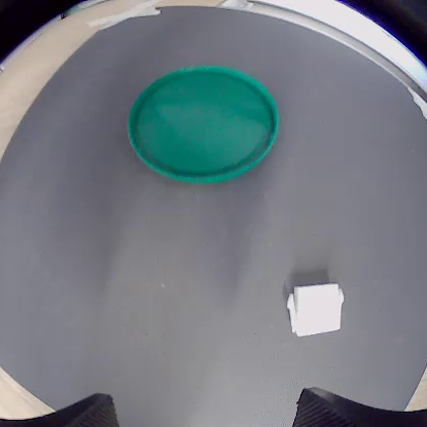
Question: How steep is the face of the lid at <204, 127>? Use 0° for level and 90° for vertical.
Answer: 1°

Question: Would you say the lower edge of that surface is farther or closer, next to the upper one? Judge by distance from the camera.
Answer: closer

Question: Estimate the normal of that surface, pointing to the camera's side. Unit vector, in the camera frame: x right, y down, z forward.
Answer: [0.01, -0.19, -0.98]

